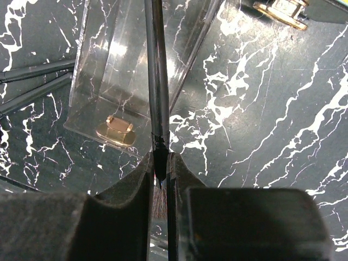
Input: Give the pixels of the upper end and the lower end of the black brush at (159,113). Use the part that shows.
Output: (154,0) and (163,218)
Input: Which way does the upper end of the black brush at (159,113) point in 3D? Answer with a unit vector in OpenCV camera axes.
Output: [-0.02, -0.96, -0.29]
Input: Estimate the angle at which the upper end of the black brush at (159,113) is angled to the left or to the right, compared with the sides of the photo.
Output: to the left by 3°
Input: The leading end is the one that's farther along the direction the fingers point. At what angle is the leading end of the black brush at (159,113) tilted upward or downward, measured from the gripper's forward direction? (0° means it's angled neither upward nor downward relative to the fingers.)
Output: upward by 57°
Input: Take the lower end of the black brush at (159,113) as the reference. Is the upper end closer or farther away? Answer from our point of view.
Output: closer
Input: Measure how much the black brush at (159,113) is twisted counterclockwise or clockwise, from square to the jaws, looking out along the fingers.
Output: counterclockwise by 2°
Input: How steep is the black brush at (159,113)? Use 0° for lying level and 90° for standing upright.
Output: 12°
